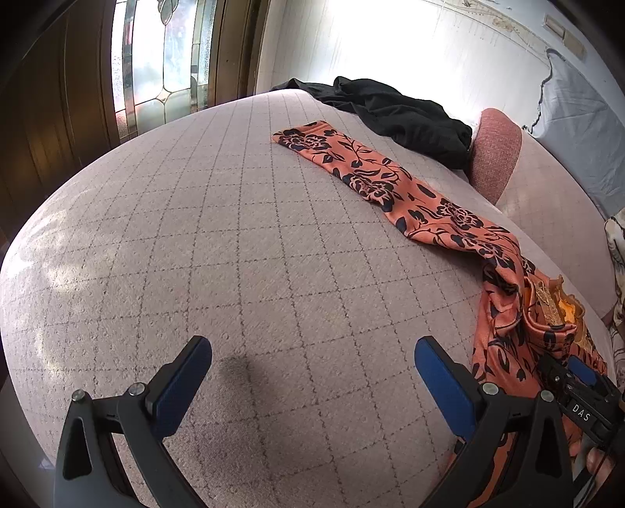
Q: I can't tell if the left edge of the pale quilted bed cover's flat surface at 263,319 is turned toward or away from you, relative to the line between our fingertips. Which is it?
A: Toward me.
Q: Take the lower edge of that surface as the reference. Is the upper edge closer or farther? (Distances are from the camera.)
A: Farther.
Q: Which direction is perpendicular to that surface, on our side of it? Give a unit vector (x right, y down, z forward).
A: (0.22, -0.66, -0.72)
